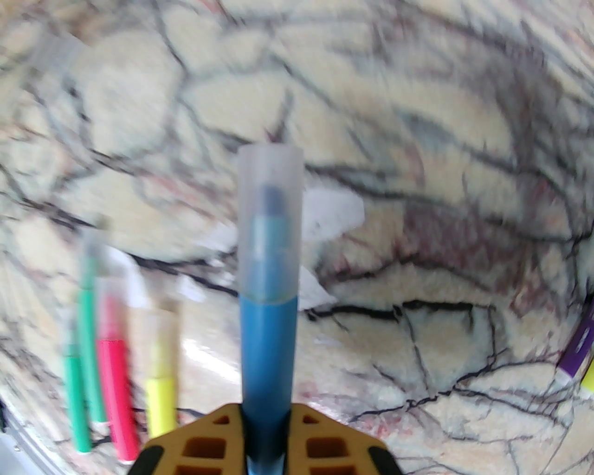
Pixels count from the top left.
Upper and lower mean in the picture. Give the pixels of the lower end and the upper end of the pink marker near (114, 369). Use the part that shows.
(127, 462) and (112, 272)
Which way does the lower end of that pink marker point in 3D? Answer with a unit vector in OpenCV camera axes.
[-0.06, 1.00, -0.06]
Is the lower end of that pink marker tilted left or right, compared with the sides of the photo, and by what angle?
5 deg right
